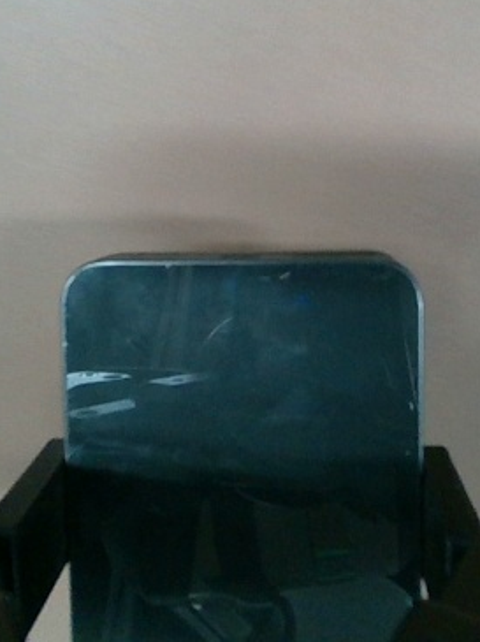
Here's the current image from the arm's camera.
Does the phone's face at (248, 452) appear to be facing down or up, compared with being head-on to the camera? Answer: down
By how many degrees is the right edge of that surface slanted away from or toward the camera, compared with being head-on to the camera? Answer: toward by 6°
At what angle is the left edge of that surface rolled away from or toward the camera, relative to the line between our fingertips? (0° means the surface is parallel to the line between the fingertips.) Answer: away by 2°
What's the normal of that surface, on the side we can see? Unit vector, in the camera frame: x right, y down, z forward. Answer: x=-0.12, y=0.15, z=-0.98
